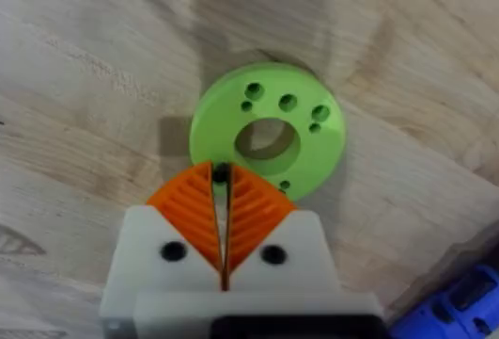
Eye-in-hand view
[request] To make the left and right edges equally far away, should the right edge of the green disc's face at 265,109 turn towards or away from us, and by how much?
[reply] Turn it towards us by 8 degrees
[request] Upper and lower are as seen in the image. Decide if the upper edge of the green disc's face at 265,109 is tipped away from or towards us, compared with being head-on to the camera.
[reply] Towards
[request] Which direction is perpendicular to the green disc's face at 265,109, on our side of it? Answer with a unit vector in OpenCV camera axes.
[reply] (0.08, 0.52, -0.85)
